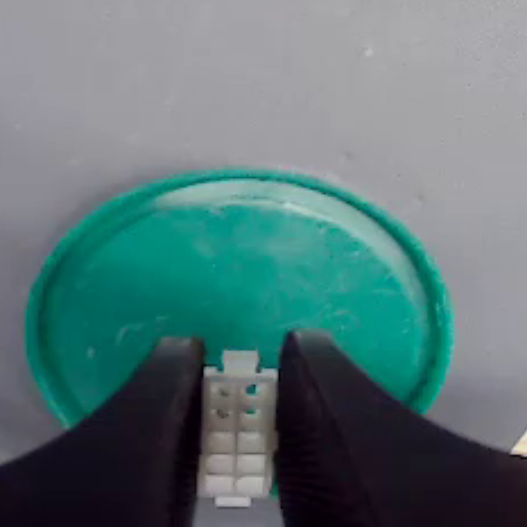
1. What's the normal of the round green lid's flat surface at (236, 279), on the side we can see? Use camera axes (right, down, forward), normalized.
[0.04, 0.28, -0.96]
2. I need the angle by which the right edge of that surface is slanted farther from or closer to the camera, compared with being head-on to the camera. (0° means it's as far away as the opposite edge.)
0 degrees.
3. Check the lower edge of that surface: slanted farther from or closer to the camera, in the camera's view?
Farther from the camera.
